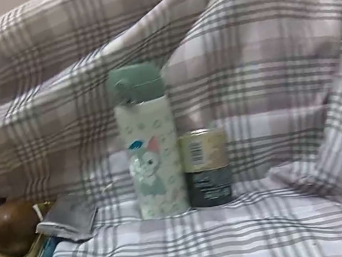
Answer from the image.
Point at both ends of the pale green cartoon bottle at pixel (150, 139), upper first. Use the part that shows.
(133, 63) and (167, 217)

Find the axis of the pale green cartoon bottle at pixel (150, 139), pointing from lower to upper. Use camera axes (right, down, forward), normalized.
[-0.18, -0.96, -0.22]

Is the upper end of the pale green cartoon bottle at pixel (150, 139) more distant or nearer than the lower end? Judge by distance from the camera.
Nearer

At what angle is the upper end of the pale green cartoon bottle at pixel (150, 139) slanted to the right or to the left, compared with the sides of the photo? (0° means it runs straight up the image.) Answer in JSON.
{"direction": "left", "degrees": 13}

